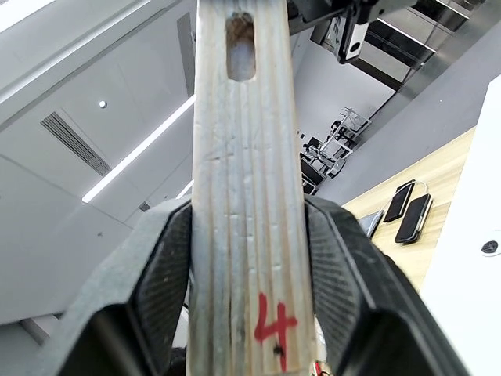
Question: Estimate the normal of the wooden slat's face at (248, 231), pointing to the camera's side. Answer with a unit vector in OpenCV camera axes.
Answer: x=0.00, y=-0.22, z=-0.97

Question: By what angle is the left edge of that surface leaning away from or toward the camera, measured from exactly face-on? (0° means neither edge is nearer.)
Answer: Away by 1°.

